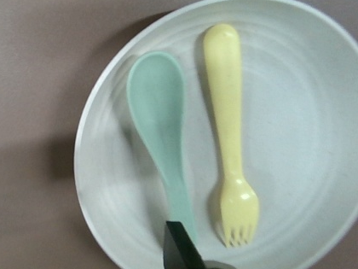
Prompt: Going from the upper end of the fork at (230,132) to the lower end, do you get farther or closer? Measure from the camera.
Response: Farther.

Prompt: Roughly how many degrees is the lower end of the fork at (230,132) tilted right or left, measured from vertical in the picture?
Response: Right by 7 degrees.

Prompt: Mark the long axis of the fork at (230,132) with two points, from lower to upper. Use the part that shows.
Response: (243,247) and (217,24)

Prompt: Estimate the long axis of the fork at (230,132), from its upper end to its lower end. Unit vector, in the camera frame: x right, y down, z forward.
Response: x=0.13, y=0.94, z=0.32

